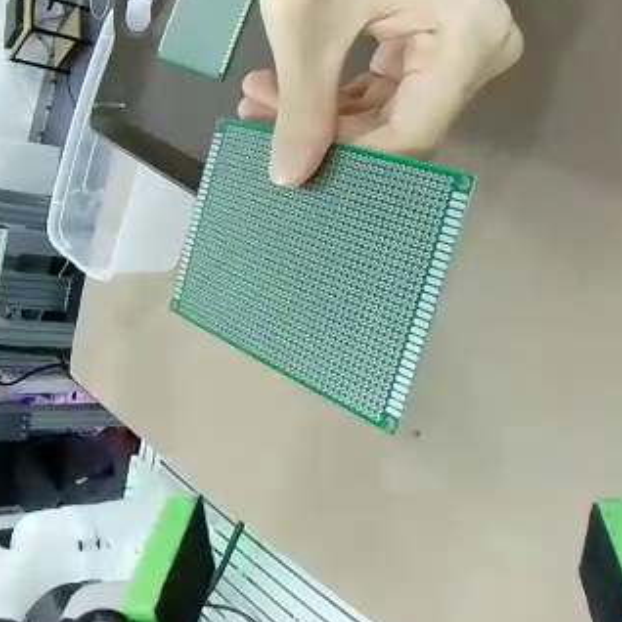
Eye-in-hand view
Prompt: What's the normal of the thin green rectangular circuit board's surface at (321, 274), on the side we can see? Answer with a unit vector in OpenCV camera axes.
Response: x=-0.63, y=-0.06, z=-0.77

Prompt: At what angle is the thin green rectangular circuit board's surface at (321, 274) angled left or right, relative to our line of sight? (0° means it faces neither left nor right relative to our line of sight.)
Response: 39° left.

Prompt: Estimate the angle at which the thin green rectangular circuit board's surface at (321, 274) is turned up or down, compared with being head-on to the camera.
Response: 7° up.

